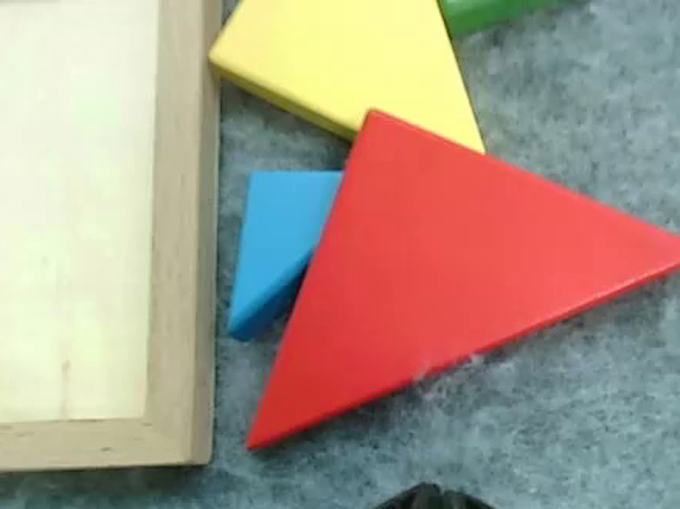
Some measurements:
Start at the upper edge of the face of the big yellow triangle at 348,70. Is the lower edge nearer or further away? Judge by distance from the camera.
Nearer
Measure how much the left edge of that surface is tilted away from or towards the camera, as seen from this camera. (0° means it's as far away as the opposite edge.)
15 degrees away from the camera
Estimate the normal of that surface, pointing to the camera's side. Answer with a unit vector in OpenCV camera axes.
(-0.25, -0.31, -0.92)
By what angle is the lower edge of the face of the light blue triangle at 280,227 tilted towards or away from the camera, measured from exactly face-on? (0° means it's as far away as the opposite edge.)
23 degrees towards the camera
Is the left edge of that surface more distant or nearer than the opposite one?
More distant
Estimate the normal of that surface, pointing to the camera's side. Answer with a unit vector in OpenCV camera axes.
(-0.32, -0.33, -0.89)
